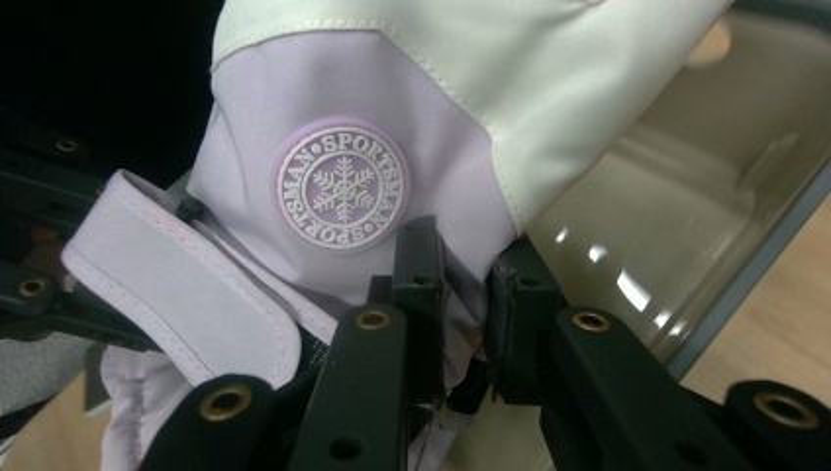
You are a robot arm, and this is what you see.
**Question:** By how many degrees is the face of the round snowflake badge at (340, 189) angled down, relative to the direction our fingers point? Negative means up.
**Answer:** 1

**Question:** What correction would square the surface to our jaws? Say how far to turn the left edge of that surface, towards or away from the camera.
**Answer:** Turn it away from the camera by 3°

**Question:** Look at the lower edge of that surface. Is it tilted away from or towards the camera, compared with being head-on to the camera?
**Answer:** Away from the camera

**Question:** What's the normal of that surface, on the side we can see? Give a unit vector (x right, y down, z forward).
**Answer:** x=0.06, y=0.33, z=-0.94

